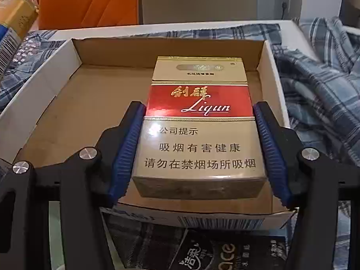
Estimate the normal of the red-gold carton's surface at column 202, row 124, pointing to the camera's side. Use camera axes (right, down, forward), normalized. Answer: [-0.03, -0.59, -0.81]
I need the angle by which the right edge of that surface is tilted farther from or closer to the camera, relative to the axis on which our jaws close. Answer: farther by 1 degree
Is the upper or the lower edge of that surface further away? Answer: upper
